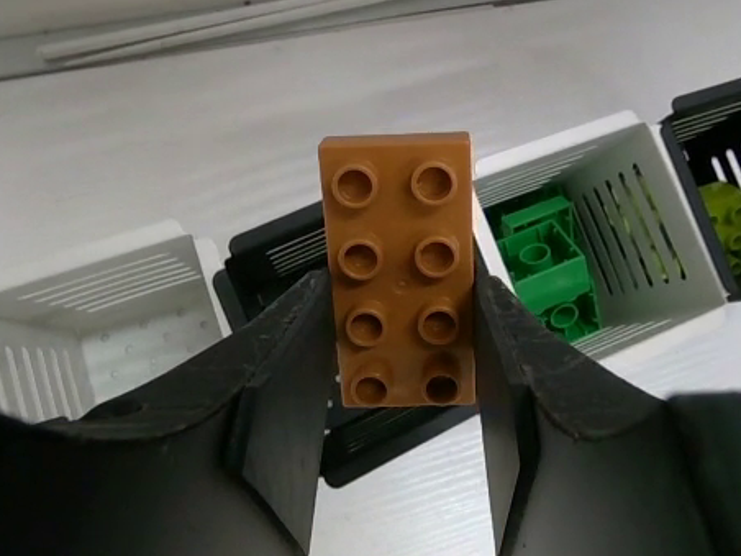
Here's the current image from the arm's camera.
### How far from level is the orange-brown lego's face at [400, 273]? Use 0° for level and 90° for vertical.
30 degrees

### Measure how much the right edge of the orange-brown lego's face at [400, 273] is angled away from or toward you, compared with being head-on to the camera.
1 degree toward

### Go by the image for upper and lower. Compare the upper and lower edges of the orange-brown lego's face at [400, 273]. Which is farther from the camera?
Lower

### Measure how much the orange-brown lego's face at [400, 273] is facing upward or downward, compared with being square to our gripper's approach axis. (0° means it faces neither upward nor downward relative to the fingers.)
35 degrees up

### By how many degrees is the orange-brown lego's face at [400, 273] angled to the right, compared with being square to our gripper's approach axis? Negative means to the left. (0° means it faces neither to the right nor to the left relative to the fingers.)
2

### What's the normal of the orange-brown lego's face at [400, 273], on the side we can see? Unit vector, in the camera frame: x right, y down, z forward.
x=-0.06, y=0.37, z=-0.93

